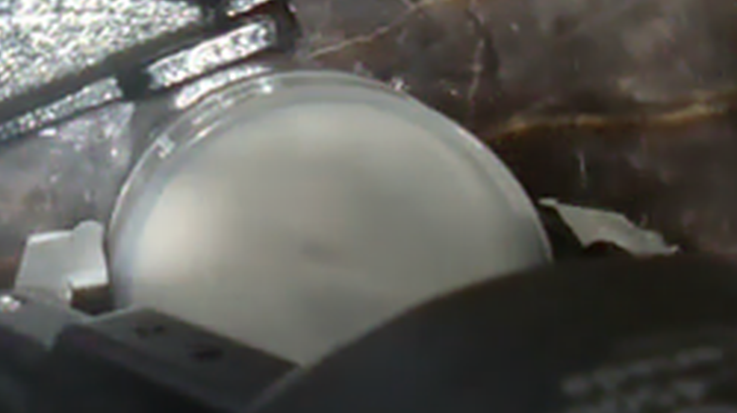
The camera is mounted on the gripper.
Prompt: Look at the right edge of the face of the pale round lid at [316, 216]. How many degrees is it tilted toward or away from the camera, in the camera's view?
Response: 7 degrees away

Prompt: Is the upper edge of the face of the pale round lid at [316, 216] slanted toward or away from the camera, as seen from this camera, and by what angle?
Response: 6 degrees toward

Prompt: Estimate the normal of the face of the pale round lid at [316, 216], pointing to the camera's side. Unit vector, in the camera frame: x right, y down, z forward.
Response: (0.16, 0.09, -0.98)

